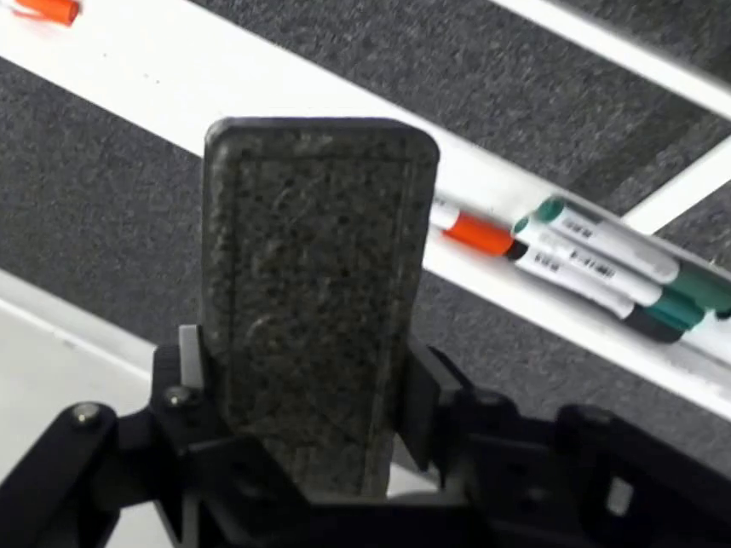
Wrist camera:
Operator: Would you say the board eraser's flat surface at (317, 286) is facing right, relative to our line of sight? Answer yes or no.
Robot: yes
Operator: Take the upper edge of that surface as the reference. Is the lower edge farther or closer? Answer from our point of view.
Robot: farther
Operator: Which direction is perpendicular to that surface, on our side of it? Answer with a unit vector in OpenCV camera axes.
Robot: (0.28, 0.27, -0.92)
